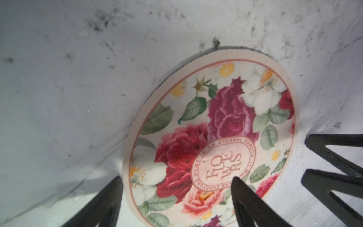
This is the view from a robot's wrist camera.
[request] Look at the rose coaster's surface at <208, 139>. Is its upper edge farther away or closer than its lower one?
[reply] closer
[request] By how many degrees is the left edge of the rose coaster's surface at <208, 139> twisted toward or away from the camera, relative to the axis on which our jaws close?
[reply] 16° toward the camera
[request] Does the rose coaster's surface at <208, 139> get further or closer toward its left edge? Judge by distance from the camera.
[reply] closer
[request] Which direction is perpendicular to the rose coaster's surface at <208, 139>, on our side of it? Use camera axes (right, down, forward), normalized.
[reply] x=0.30, y=0.31, z=-0.90
